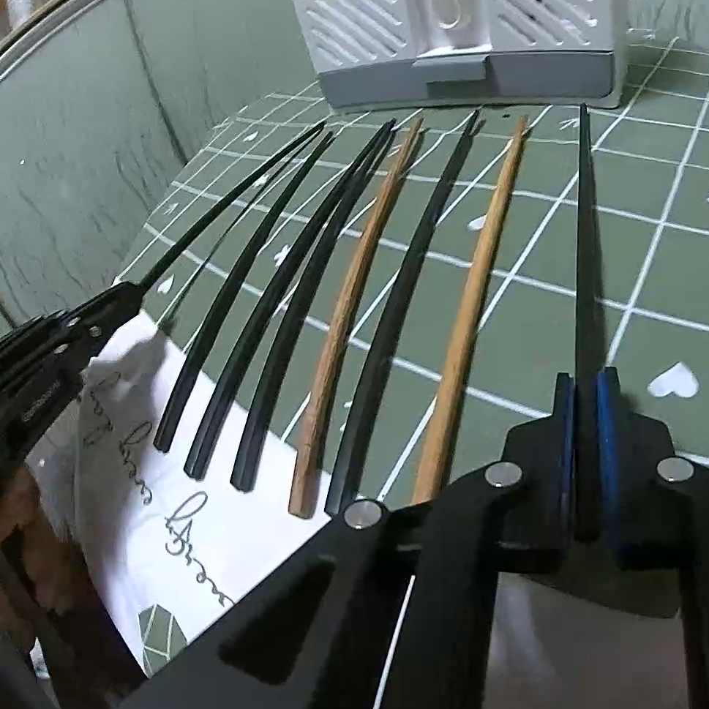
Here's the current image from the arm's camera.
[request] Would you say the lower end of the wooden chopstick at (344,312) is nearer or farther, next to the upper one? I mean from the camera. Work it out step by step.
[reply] Ends: lower (298,516); upper (421,116)
Axis, upper to lower (right, down, forward): (-0.23, 0.84, -0.48)
Result: Nearer
